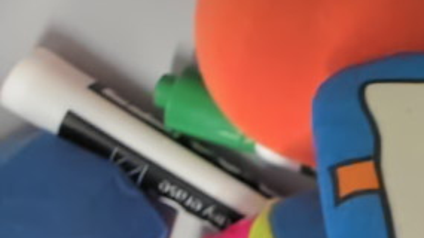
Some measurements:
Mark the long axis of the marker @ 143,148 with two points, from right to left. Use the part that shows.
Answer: 258,218 and 12,69
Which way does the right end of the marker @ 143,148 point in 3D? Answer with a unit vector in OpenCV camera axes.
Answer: (0.83, 0.54, -0.17)
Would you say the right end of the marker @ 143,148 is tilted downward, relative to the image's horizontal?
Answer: Yes
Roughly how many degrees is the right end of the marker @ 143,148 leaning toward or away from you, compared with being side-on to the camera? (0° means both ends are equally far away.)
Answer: 12° toward
